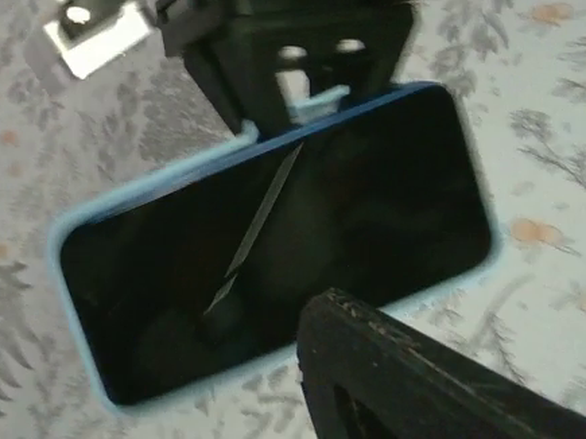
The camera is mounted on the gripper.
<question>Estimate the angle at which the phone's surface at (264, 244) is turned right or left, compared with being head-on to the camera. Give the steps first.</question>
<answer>Normal (right, down, forward): [0.45, 0.22, -0.86]
Result: Right by 25°.</answer>
